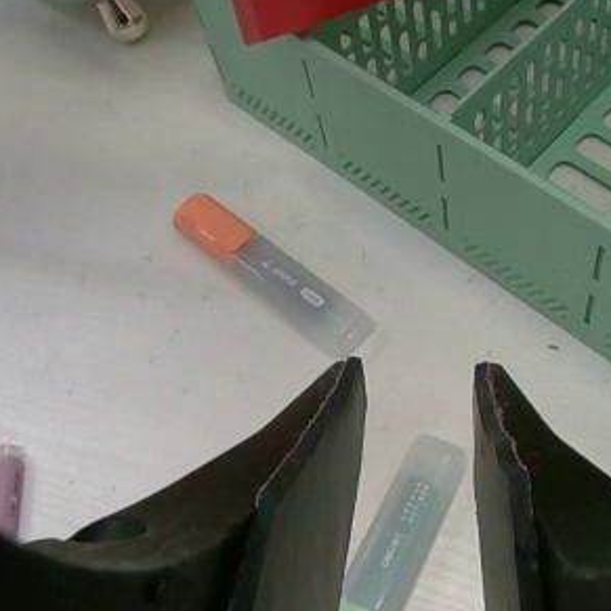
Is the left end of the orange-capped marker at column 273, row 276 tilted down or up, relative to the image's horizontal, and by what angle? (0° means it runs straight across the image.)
39° up.
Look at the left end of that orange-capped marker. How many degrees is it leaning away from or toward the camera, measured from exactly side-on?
26° away.
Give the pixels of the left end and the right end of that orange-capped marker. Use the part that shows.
column 183, row 203 and column 360, row 346
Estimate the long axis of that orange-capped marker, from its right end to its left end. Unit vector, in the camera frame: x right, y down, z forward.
x=-0.71, y=-0.59, z=0.38
